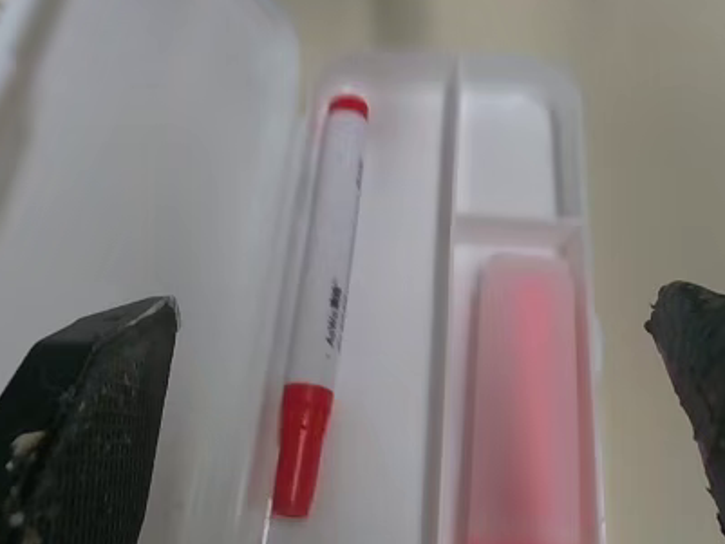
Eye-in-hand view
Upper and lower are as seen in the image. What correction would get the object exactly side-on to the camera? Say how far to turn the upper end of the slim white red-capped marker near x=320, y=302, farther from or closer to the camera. Turn it 23 degrees closer to the camera.
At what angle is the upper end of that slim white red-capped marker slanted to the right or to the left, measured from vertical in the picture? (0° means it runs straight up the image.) 9 degrees to the right.
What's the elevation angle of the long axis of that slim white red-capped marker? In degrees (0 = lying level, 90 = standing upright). 0 degrees.
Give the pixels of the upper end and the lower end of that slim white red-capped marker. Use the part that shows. x=353, y=95 and x=287, y=517
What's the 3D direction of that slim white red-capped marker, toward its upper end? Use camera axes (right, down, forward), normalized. (0.12, -0.90, 0.41)
